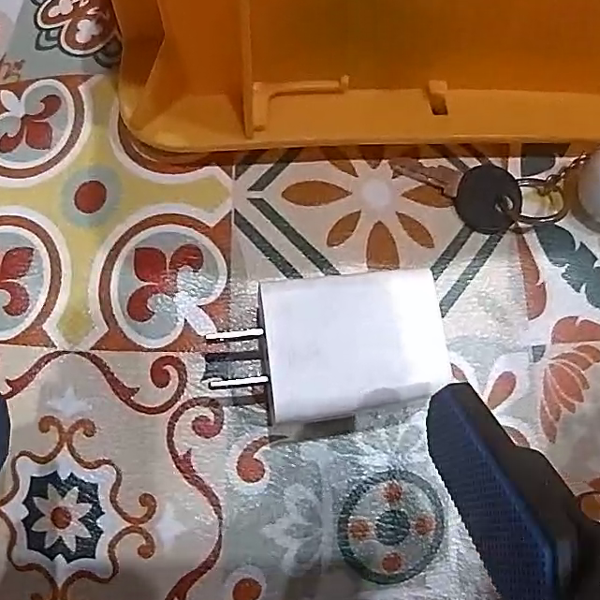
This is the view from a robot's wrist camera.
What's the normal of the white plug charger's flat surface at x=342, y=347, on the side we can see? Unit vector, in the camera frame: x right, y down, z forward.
x=0.09, y=-0.26, z=-0.96
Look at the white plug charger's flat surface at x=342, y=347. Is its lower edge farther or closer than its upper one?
closer
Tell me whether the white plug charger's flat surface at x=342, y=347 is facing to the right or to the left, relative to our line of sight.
right
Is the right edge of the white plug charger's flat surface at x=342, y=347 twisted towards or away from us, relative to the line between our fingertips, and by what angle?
towards by 3 degrees
